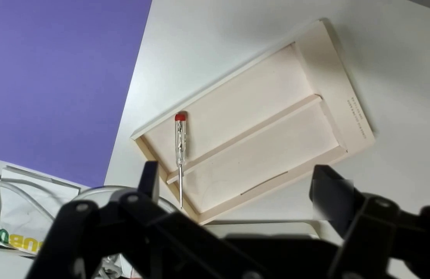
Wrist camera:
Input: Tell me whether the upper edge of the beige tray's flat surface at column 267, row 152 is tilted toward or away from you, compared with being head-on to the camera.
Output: Toward me
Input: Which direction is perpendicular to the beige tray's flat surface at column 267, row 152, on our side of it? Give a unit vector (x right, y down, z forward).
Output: (0.04, 0.35, -0.94)
